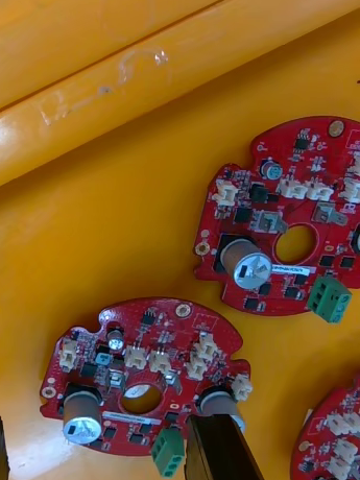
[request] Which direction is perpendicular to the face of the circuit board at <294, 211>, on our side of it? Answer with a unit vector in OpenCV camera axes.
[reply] [0.29, 0.42, -0.86]
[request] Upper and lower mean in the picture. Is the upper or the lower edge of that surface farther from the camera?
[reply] Lower
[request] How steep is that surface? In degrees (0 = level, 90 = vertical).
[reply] 9°
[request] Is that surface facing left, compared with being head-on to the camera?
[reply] No
